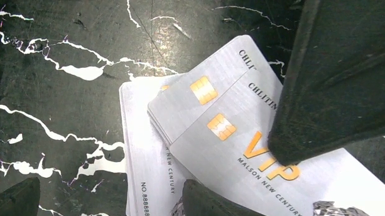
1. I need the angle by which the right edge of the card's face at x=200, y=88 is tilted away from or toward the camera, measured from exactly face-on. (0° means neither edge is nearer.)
1 degree toward
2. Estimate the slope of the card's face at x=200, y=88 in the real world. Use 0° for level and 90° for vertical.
6 degrees
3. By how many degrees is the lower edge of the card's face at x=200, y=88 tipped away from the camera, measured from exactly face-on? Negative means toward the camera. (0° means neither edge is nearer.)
-7
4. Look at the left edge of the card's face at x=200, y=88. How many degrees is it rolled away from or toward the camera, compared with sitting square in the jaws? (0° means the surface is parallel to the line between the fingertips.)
18 degrees away
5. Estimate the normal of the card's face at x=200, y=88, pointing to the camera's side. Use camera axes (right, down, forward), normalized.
(-0.03, -0.05, -1.00)
